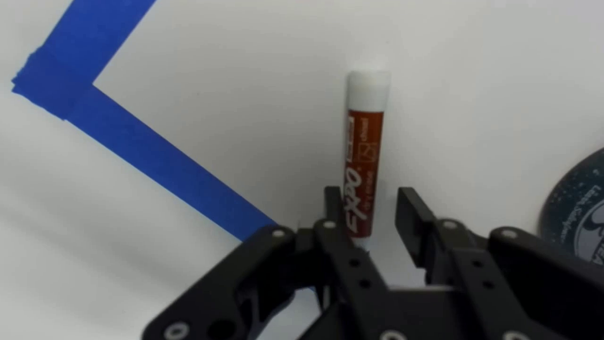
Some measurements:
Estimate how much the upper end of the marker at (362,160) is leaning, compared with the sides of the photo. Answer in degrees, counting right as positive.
3

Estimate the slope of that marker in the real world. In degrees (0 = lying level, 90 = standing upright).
5 degrees

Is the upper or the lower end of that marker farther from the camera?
lower

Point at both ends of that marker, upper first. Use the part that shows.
(367,71) and (357,248)

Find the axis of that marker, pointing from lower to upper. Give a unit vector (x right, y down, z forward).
x=-0.01, y=-0.93, z=-0.37

